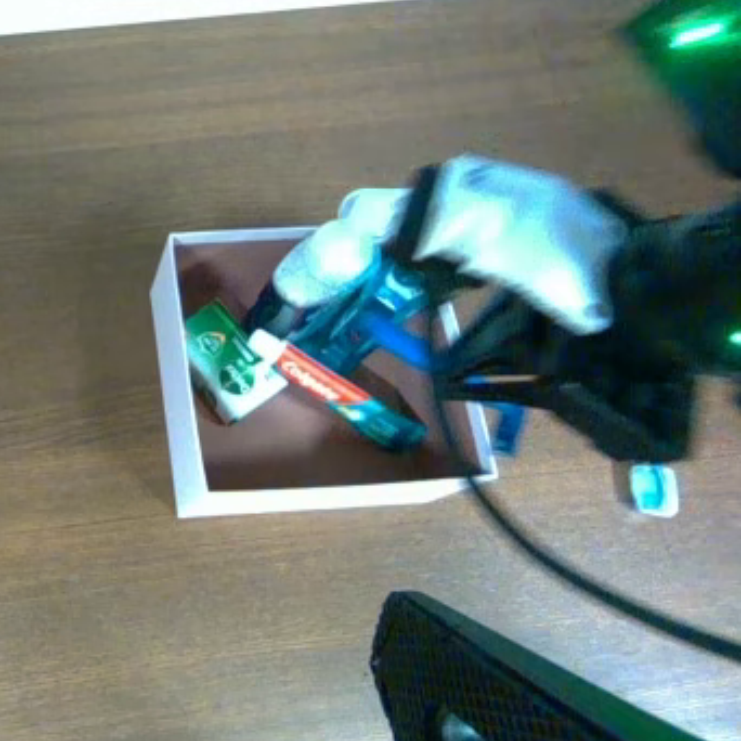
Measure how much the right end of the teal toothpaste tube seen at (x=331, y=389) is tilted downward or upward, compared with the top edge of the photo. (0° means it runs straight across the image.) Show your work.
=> Ends: right (x=415, y=448); left (x=252, y=334)
Result: down by 35 deg
